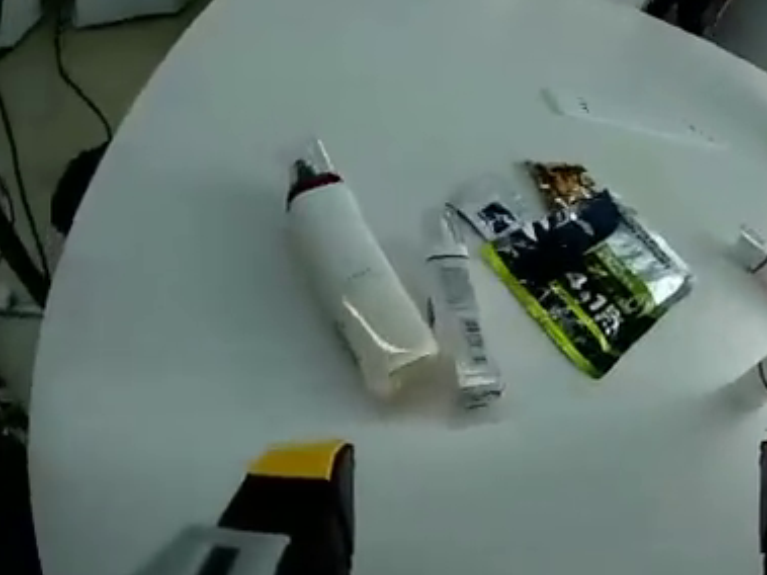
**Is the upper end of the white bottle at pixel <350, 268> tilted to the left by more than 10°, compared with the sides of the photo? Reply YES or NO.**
YES

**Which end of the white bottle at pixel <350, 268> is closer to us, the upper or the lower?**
lower

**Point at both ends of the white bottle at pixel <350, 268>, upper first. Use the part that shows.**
<298, 150> and <413, 381>

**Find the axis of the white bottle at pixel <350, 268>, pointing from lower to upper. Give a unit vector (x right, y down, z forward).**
x=-0.45, y=-0.78, z=0.45

